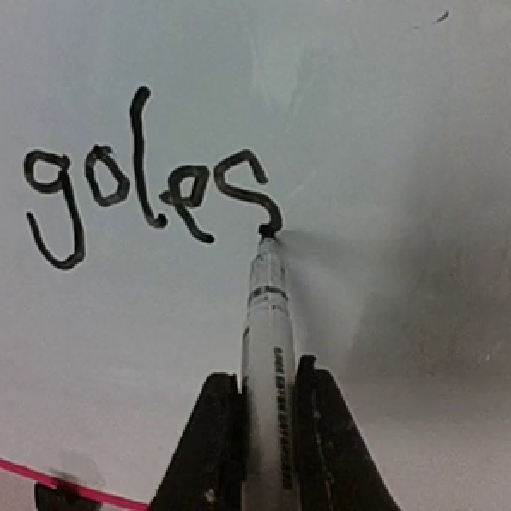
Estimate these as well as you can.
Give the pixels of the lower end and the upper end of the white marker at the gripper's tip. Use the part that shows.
272,510 and 264,237

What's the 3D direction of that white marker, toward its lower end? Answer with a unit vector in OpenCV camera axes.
[0.00, 0.46, -0.89]

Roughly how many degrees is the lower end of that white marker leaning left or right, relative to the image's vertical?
right by 2 degrees

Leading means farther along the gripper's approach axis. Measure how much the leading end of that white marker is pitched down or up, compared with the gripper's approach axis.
down by 14 degrees

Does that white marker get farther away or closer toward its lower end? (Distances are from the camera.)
closer

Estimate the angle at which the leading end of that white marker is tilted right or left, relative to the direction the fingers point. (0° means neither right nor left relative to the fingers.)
left by 1 degree

